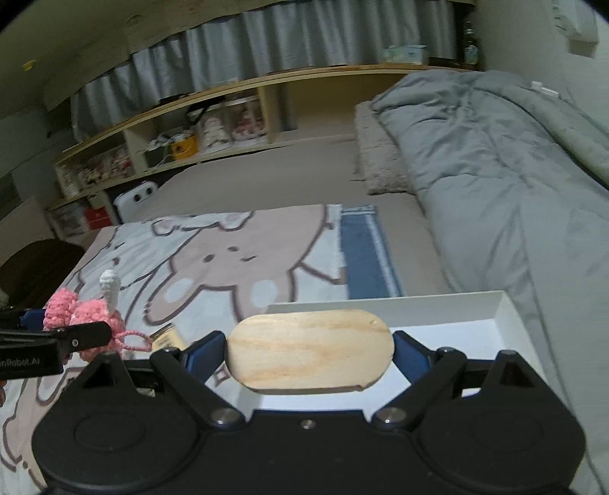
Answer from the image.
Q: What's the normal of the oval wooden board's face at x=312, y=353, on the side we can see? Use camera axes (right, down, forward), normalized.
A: [-0.05, -0.57, -0.82]
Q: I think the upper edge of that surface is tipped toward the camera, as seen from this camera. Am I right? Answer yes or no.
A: No
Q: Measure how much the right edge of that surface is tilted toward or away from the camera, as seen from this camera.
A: Toward by 1 deg
